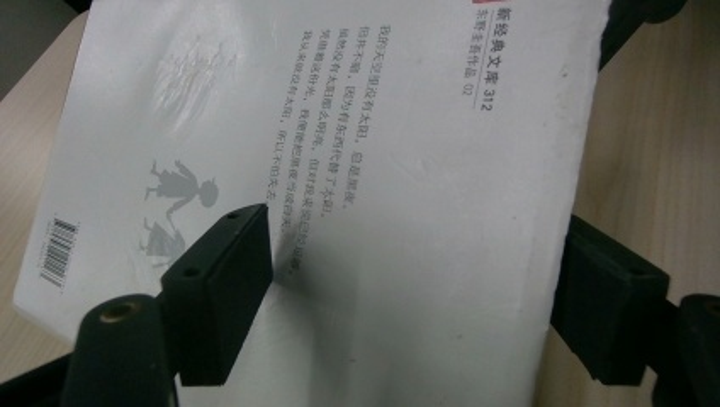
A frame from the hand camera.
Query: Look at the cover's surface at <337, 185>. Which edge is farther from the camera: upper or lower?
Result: Upper.
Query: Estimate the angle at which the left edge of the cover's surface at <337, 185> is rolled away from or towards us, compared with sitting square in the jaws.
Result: Away by 27 degrees.
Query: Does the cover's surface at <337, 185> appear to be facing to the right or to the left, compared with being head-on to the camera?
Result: Left.
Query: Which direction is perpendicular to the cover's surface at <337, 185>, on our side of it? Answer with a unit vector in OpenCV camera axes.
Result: x=-0.45, y=-0.14, z=-0.88
